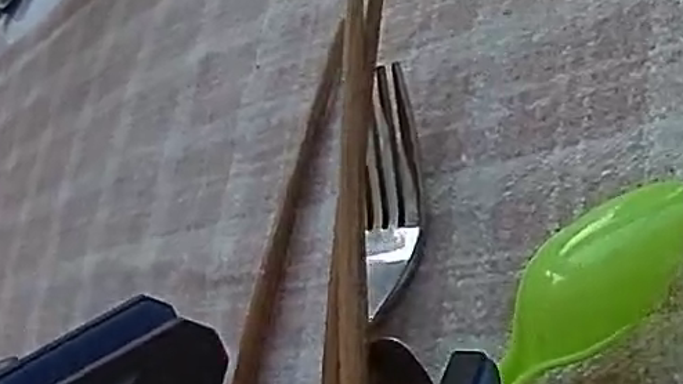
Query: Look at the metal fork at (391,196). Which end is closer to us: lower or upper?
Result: The lower end.
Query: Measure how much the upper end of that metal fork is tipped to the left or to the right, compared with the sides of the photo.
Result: 0°.
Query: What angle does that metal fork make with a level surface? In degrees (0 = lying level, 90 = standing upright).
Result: 12°.
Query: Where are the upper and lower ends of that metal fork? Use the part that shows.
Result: (393,64) and (392,327)
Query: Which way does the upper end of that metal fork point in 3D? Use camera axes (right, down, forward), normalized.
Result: x=0.02, y=-0.98, z=0.19
